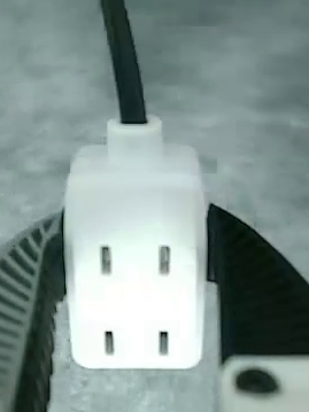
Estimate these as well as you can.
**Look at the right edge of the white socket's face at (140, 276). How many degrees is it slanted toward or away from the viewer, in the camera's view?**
1 degree toward

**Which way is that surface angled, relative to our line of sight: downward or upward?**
down

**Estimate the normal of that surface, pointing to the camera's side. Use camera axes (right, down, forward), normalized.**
[0.01, 0.35, -0.94]

